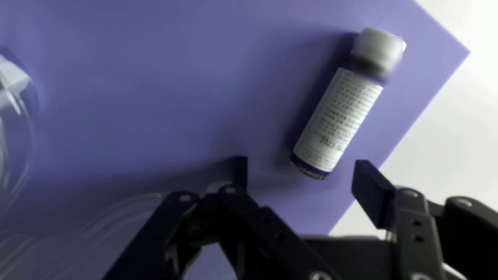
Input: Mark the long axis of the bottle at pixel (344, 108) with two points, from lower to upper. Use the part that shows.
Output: (306, 174) and (388, 32)
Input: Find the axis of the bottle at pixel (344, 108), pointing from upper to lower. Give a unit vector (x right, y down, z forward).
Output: (-0.42, 0.87, 0.27)
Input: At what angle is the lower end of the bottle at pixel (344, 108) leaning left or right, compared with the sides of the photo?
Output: left by 30 degrees
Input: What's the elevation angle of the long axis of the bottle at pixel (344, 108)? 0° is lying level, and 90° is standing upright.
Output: 2 degrees
